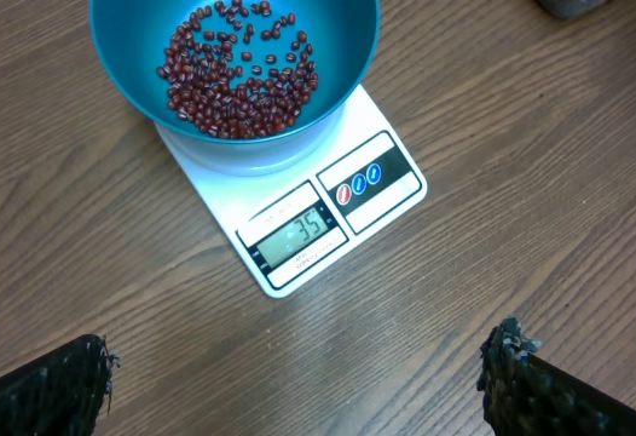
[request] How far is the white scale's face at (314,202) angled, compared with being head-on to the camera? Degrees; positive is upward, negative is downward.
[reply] 6
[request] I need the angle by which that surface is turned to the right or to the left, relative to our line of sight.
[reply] right by 9°
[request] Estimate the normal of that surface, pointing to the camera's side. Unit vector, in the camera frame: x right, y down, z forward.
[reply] x=0.17, y=-0.07, z=-0.98
